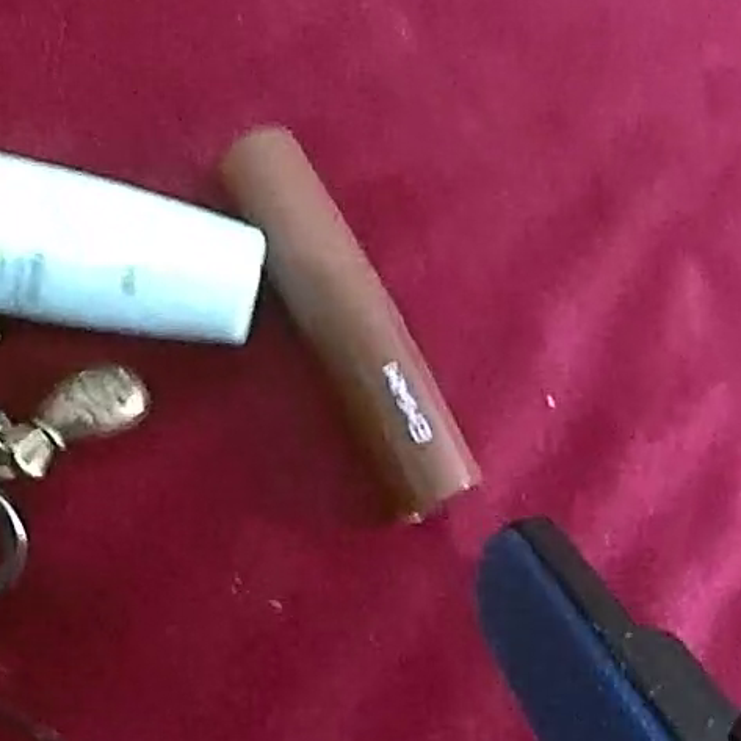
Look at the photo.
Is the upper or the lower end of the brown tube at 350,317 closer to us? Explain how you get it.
Ends: lower 451,500; upper 243,138
Axis, upper to lower (right, down, forward): (0.48, 0.84, -0.24)
Result: the lower end
